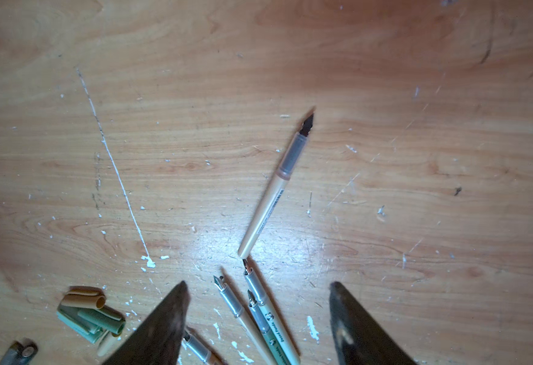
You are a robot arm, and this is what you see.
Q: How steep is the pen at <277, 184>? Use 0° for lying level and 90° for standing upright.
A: 1 degree
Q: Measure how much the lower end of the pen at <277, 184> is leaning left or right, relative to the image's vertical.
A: left by 27 degrees
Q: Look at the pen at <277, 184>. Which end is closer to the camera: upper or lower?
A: upper
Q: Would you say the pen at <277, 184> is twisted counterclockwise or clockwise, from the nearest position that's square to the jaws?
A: clockwise
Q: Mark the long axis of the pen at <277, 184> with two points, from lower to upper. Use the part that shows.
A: <240, 257> and <314, 110>
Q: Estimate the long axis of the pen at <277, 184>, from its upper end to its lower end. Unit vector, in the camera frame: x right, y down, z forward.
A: [-0.42, 0.83, 0.37]
